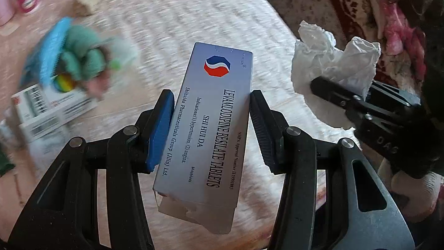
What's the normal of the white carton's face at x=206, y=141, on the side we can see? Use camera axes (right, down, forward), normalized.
(0.12, -0.36, -0.92)
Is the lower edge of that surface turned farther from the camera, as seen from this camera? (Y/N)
N
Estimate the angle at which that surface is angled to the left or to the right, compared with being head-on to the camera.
3° right
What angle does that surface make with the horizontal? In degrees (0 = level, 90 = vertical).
10°
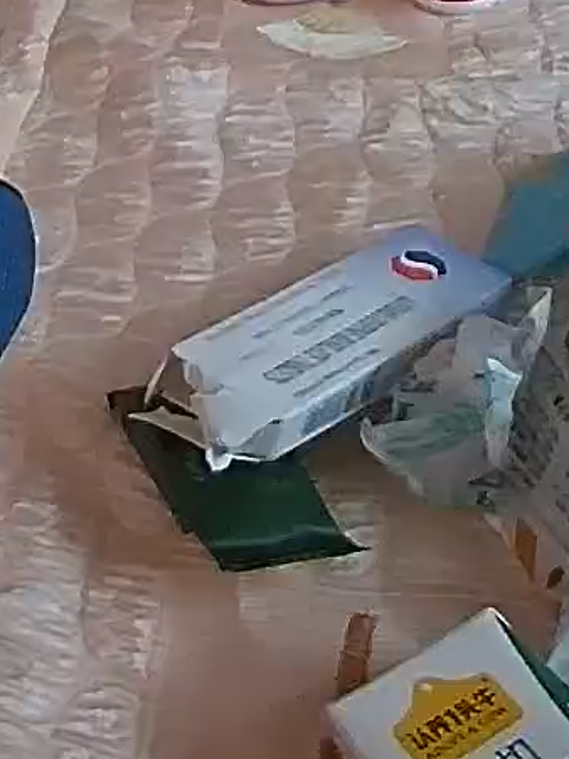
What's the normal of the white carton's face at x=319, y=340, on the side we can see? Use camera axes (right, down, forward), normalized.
(0.04, -0.77, -0.64)
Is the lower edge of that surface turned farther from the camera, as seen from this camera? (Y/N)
N
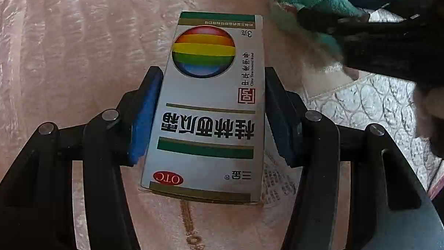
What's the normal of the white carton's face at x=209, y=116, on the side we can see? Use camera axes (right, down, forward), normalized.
(0.01, -0.28, -0.96)
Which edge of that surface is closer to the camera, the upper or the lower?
lower
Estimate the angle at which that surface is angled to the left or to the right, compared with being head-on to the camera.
2° left
